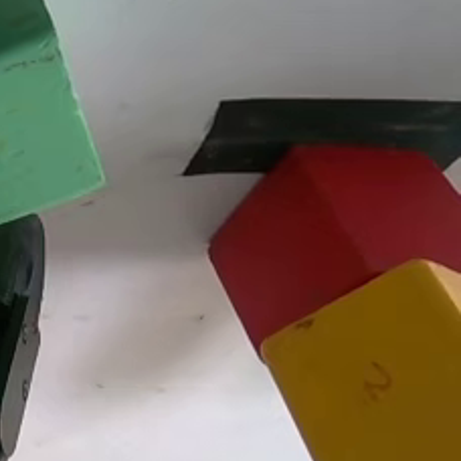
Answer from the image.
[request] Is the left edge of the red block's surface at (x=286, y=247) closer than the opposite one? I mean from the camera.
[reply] No.
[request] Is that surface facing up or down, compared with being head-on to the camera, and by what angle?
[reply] 6° up.
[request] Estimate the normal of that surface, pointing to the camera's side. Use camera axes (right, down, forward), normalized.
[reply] x=-0.80, y=-0.07, z=-0.59
